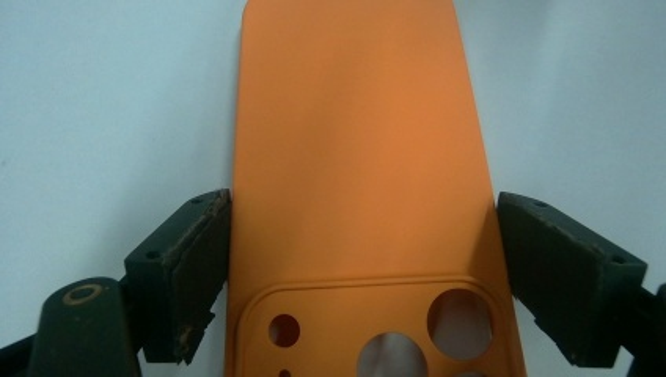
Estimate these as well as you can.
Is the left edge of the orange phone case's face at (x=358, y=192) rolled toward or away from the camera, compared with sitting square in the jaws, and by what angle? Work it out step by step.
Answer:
Normal (right, down, forward): [0.01, -0.35, -0.94]
Line between the fingertips: [1.00, 0.00, 0.00]
Result: 0 deg.
